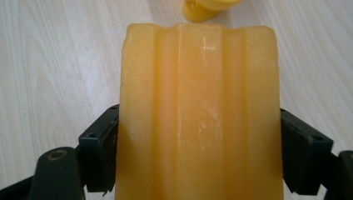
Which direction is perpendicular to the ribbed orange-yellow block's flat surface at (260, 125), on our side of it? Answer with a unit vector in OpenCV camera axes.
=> [-0.01, -0.09, -1.00]
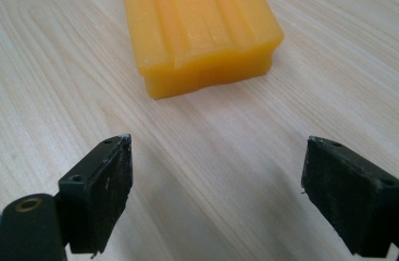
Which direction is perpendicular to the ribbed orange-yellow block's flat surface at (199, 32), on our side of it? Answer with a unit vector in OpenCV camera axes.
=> [0.01, -0.36, -0.93]
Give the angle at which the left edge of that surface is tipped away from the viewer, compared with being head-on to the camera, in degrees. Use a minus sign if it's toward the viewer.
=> -1
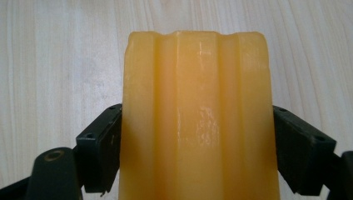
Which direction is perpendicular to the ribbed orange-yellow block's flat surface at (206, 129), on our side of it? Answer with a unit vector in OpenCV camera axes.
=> [0.10, -0.05, -0.99]
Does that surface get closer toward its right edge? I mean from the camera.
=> No
